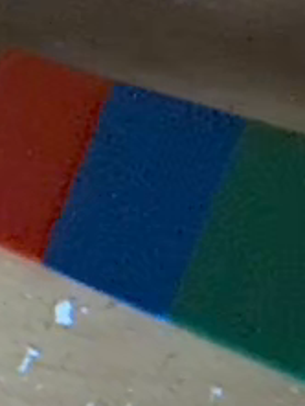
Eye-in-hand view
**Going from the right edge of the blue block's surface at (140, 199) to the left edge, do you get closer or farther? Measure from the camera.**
Farther

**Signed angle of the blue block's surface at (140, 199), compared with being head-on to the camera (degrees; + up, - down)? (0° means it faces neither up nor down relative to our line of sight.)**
15

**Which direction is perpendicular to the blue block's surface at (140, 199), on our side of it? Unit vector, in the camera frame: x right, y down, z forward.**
(-0.52, -0.22, -0.83)

